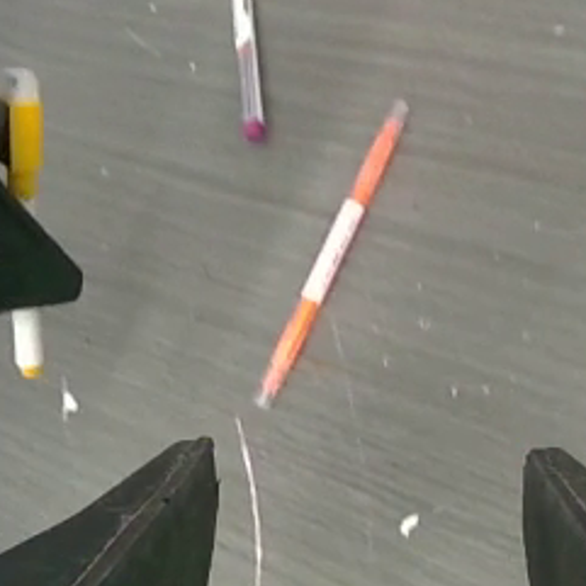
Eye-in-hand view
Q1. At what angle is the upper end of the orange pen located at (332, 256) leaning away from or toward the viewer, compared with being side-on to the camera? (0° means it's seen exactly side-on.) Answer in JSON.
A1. {"direction": "away", "degrees": 12}

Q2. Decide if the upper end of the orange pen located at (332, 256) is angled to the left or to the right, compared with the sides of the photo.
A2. Right.

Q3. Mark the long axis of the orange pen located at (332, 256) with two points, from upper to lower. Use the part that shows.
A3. (405, 102) and (260, 406)

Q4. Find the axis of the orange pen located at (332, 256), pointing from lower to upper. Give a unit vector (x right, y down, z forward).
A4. [0.43, -0.89, 0.16]

